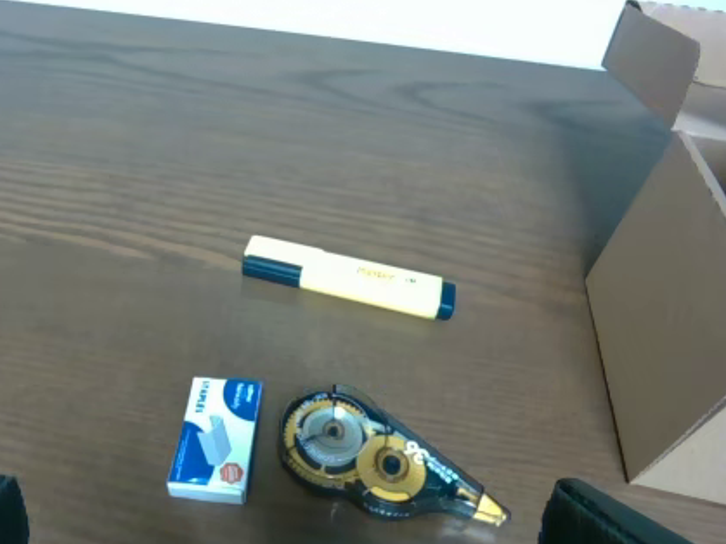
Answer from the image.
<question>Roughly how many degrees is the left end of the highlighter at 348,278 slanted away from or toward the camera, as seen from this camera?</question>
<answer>away by 1 degree</answer>
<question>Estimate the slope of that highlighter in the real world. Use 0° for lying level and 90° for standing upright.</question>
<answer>0 degrees</answer>
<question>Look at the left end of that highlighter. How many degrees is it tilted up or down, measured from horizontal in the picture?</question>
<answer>up by 13 degrees</answer>
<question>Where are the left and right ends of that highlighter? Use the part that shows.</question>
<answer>244,254 and 455,303</answer>
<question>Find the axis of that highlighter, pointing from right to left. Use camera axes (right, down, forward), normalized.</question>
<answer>x=-0.97, y=-0.23, z=0.00</answer>
